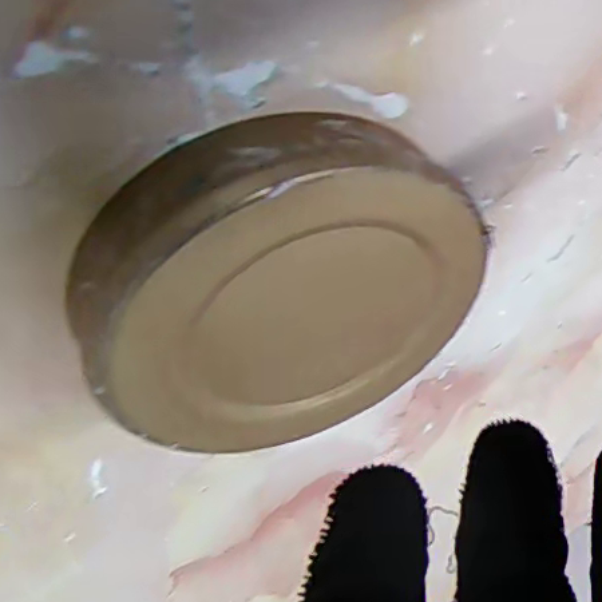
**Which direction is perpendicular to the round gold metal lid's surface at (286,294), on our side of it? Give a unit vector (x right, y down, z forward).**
x=0.44, y=0.63, z=-0.64

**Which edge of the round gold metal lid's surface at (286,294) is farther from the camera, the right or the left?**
right

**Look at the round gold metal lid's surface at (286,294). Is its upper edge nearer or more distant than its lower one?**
nearer

